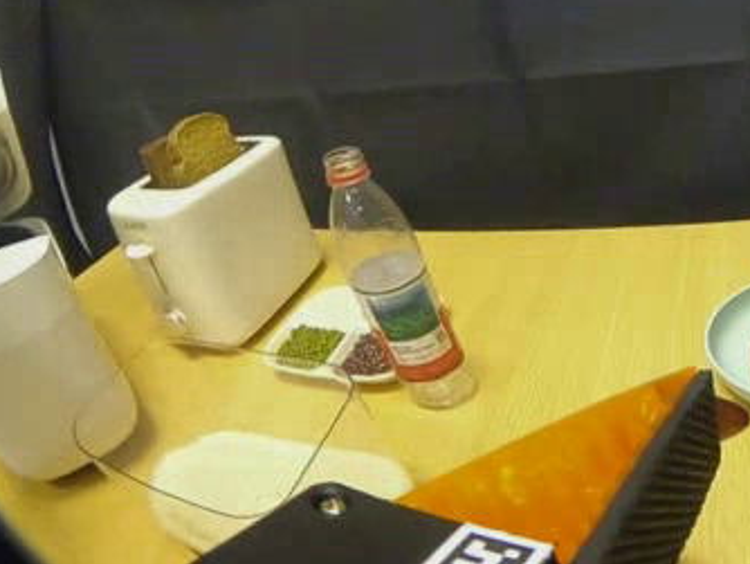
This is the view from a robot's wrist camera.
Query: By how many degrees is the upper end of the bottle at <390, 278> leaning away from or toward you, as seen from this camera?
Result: toward me by 20 degrees
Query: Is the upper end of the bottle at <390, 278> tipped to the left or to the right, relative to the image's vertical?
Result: to the left
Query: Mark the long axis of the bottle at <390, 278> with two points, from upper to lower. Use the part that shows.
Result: <338, 148> and <457, 403>
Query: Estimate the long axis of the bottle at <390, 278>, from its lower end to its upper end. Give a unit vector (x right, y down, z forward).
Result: (-0.36, -0.87, -0.33)
